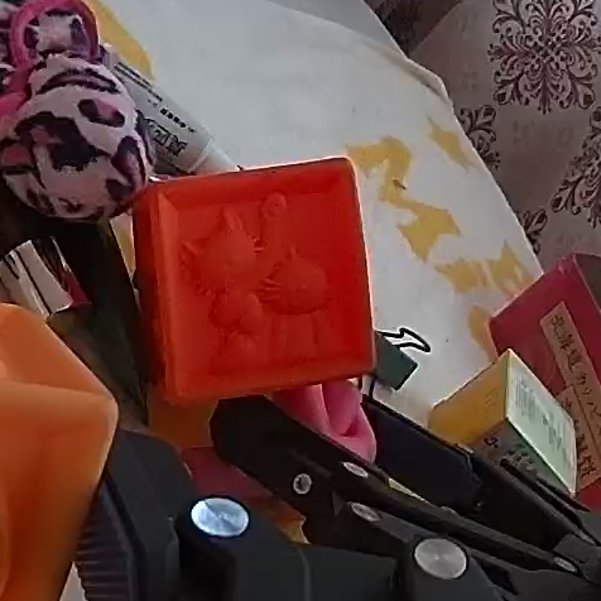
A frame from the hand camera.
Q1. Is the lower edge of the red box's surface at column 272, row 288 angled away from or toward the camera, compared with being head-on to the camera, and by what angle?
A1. 2° toward the camera

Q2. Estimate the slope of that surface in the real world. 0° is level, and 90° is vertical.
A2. 45°

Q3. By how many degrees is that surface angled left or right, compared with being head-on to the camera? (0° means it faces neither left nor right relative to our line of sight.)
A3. 16° right

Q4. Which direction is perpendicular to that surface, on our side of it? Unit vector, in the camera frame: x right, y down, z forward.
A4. (0.32, -0.02, -0.95)

